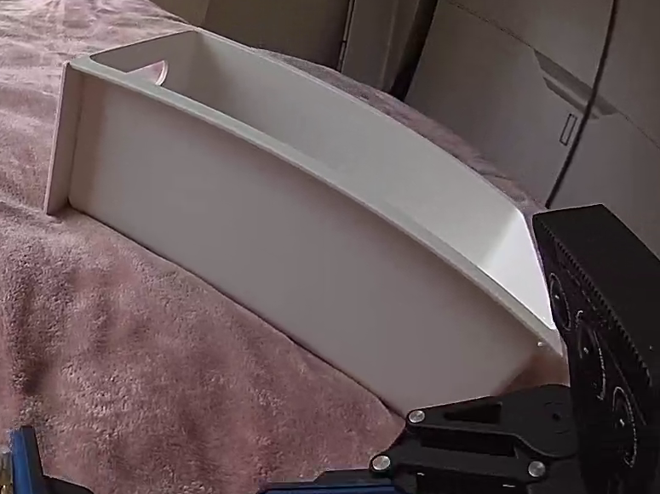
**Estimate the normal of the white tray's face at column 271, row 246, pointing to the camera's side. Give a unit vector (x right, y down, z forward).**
x=-0.24, y=0.48, z=-0.84

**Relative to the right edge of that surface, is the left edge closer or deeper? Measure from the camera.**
Deeper

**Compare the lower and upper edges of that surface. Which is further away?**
Lower

